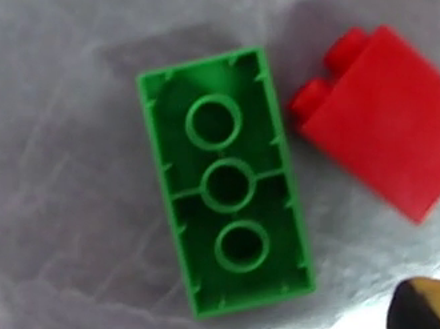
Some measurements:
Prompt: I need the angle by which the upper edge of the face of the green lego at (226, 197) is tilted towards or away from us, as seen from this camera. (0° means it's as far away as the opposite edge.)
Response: towards by 9°

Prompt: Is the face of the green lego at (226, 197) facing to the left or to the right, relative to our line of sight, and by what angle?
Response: 0°

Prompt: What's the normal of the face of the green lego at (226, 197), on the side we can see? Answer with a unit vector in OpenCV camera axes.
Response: (0.00, 0.09, -1.00)

